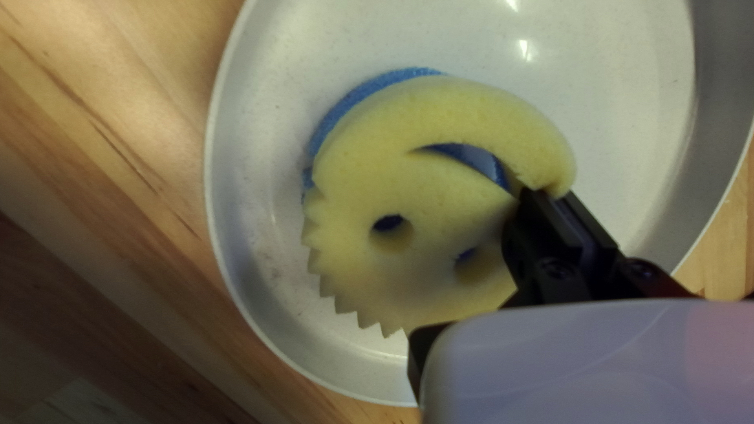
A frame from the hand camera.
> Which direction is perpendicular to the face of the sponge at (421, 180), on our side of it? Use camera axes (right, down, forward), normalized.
x=0.05, y=0.47, z=-0.88
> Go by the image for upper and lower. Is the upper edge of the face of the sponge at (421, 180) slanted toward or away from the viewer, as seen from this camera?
toward
